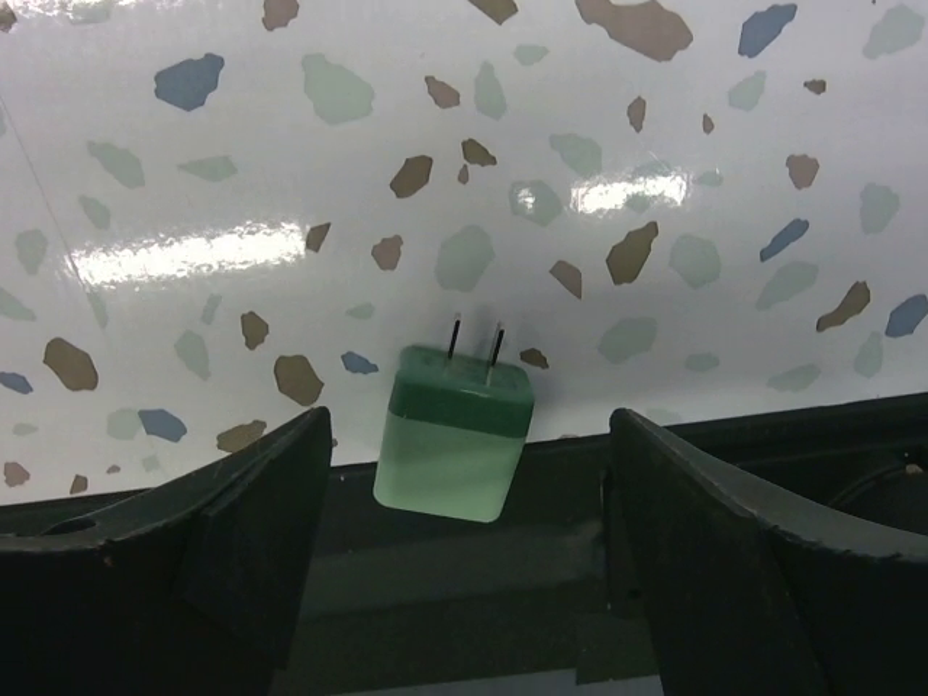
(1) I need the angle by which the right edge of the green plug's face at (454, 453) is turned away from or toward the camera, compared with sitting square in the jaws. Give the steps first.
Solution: Normal (right, down, forward): (0.06, 0.34, -0.94)
Line between the fingertips: (1.00, 0.00, -0.02)
Result: away by 5°
